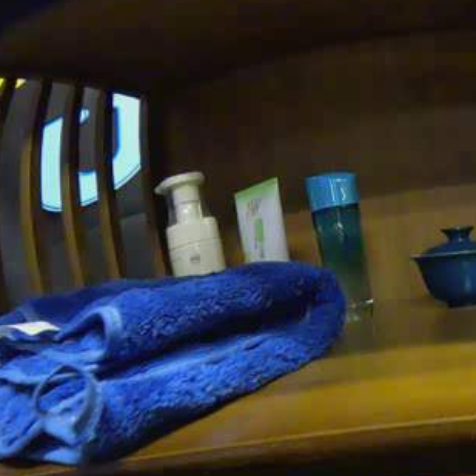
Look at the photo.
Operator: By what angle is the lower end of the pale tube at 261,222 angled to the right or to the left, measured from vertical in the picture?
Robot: 9 degrees right
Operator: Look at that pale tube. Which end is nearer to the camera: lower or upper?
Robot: Lower
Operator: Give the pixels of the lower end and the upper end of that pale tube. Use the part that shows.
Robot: 268,264 and 255,181
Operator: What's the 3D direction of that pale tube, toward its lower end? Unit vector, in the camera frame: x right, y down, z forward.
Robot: x=0.18, y=0.95, z=-0.24
